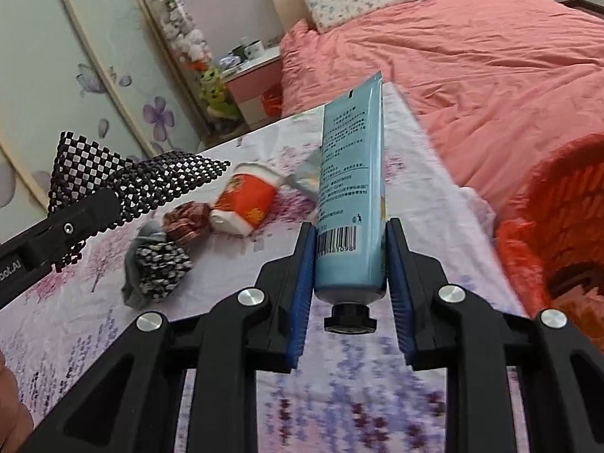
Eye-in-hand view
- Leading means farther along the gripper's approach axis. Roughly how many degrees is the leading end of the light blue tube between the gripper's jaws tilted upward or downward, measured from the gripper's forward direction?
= upward by 33 degrees
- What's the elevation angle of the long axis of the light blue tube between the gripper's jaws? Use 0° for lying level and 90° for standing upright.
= 13 degrees
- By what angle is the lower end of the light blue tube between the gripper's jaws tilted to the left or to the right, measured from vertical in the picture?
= 0 degrees
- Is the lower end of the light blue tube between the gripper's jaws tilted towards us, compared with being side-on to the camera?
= yes
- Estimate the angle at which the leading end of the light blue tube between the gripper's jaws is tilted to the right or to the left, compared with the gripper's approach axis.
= 0 degrees
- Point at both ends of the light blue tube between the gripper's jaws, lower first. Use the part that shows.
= (x=352, y=333) and (x=351, y=72)
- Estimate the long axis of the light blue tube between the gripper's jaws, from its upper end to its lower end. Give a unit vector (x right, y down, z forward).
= [-0.08, 0.87, -0.48]
